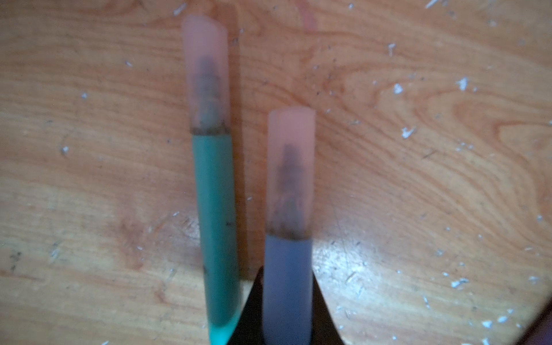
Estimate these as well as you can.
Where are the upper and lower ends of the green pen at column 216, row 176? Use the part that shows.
column 209, row 17 and column 223, row 344
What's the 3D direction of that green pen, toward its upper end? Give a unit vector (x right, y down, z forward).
[0.01, -0.98, -0.20]
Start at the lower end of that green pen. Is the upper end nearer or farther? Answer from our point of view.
Nearer.
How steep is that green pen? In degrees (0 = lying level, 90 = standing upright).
3 degrees.
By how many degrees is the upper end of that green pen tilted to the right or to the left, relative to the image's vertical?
2 degrees left.
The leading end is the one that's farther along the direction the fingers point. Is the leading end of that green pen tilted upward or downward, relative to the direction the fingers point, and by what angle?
73 degrees up.
